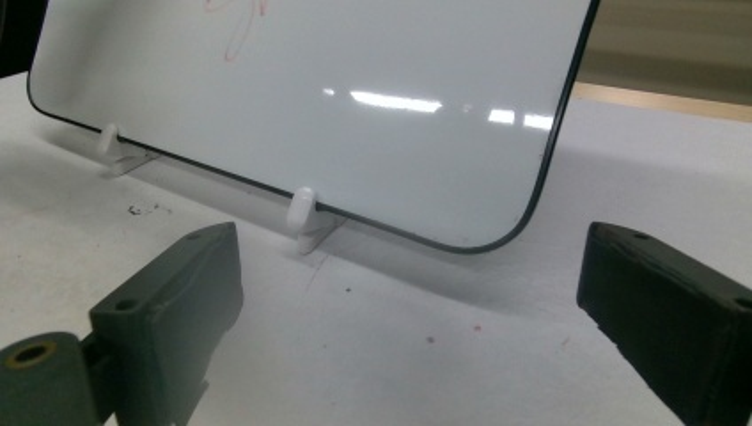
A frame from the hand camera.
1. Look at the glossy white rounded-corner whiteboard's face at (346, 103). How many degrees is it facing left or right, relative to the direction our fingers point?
Left by 24°.
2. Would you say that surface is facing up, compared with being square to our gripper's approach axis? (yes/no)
Yes.
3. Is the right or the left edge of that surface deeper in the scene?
Left.
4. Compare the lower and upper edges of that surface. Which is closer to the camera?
Lower.
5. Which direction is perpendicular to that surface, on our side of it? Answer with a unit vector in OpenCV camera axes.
(-0.37, -0.08, -0.92)
